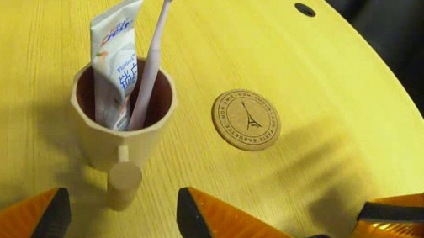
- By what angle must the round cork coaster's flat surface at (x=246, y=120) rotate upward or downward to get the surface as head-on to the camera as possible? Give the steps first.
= Normal (right, down, forward): (0.36, -0.46, -0.82)
Result: Turn it 31 deg down
